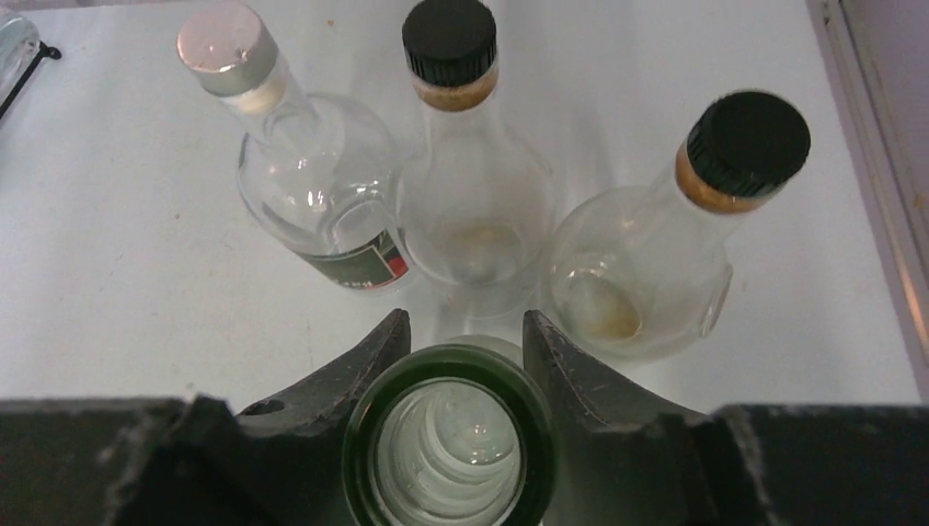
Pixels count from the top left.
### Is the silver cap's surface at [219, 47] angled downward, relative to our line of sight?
no

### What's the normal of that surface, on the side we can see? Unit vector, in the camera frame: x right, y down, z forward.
(0.00, -0.15, -0.99)

